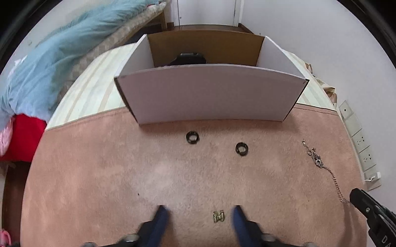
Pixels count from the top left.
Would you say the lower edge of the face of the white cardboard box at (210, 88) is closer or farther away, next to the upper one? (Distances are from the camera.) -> farther away
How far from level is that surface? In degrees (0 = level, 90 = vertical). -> 89 deg
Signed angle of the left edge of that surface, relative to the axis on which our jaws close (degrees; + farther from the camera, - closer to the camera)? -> -4
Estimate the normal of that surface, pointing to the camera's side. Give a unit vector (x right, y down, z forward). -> (0.06, 0.79, -0.62)
